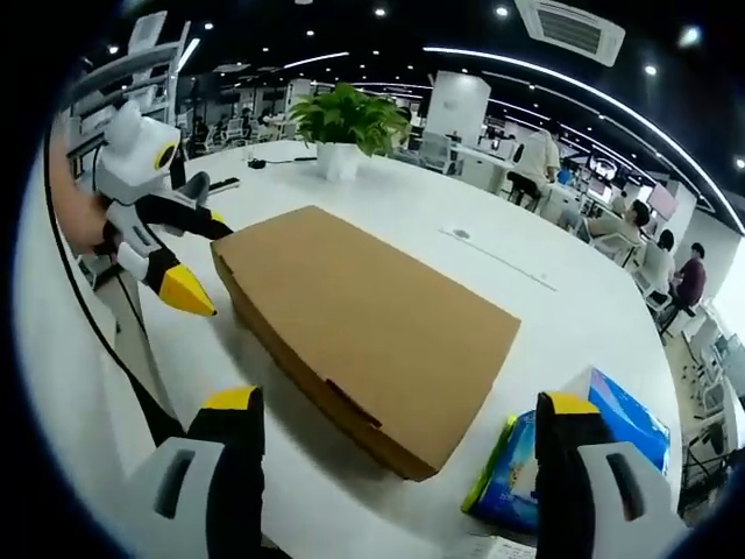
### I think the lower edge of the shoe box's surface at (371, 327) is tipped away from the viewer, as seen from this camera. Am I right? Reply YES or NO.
NO

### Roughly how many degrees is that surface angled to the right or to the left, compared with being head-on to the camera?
right by 7 deg

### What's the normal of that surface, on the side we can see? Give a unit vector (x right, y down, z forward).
(0.10, -0.78, -0.62)

